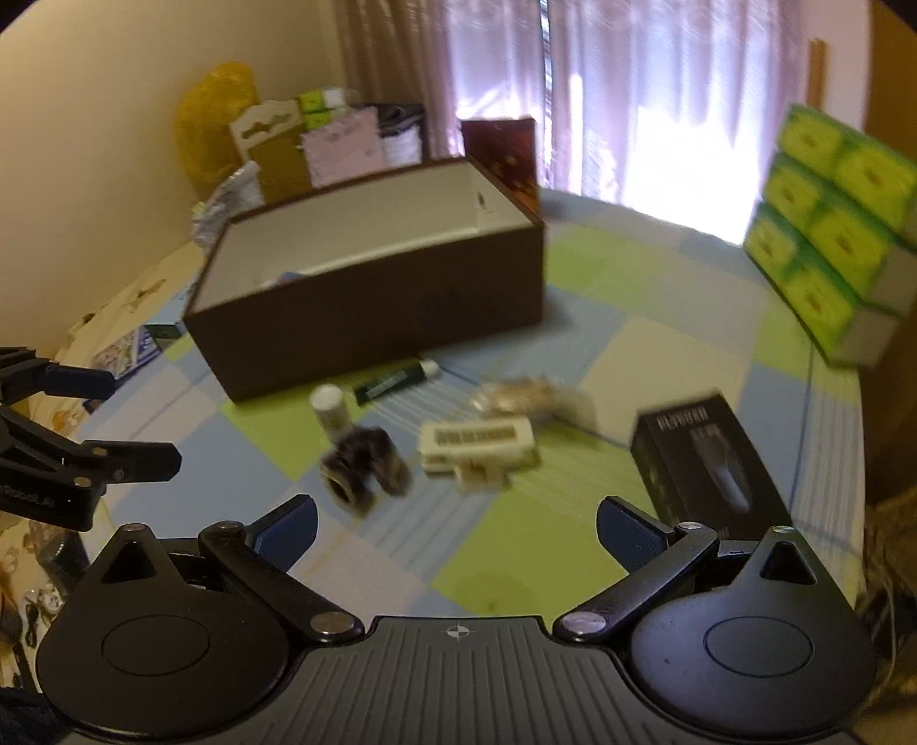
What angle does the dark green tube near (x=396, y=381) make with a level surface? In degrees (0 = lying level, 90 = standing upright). 4°
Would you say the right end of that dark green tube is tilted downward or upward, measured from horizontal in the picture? Up
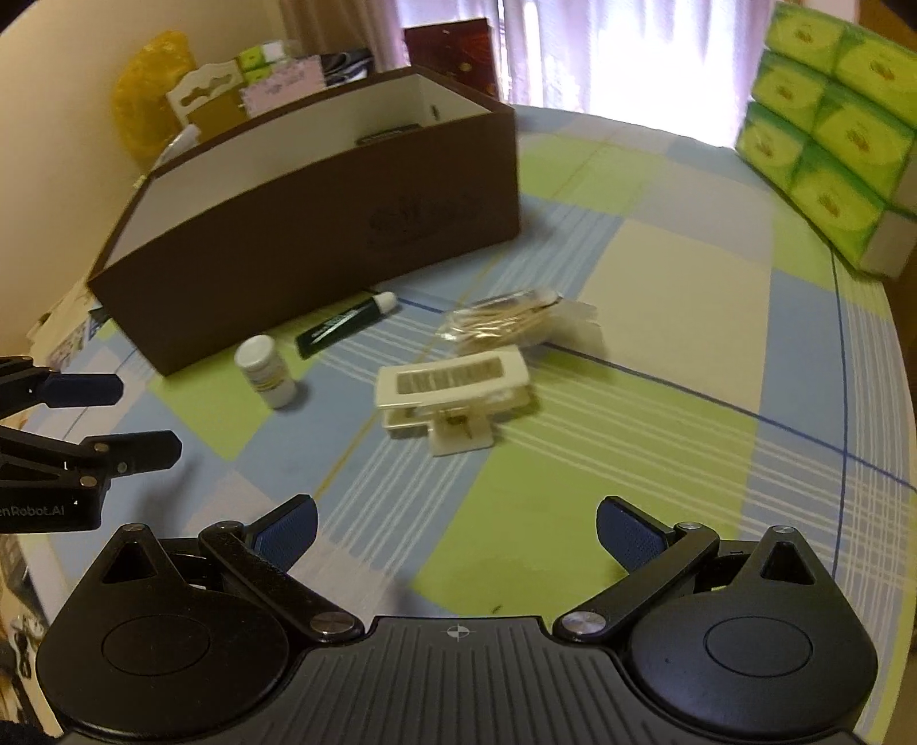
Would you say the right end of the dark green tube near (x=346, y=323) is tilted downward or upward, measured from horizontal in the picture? Up
